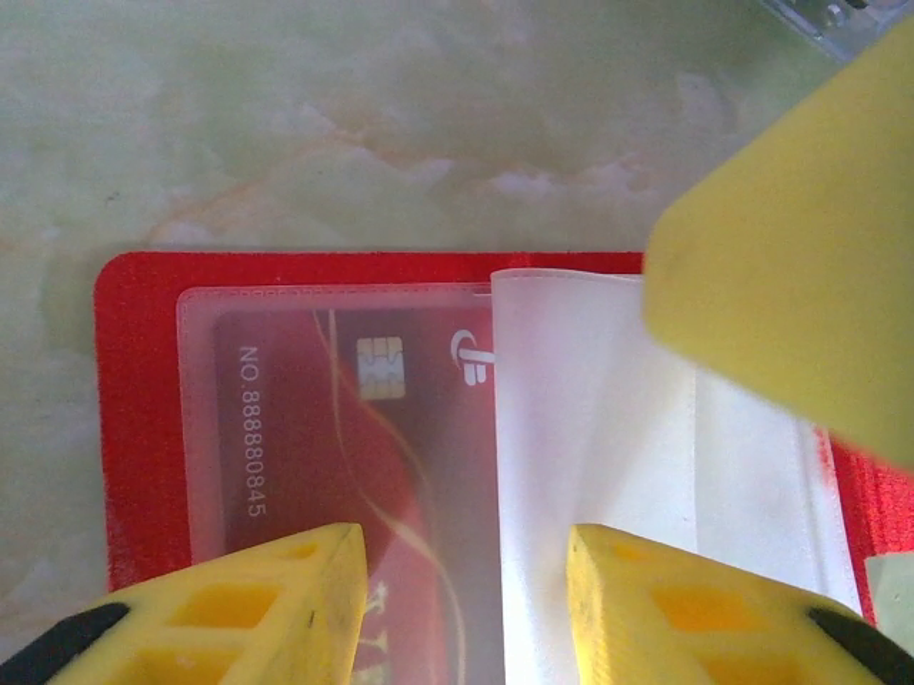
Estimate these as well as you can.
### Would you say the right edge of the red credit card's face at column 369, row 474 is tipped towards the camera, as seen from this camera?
no

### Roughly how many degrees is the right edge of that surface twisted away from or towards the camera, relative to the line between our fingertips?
21 degrees away

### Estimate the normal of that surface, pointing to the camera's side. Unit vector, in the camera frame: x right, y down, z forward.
[0.35, -0.09, -0.93]

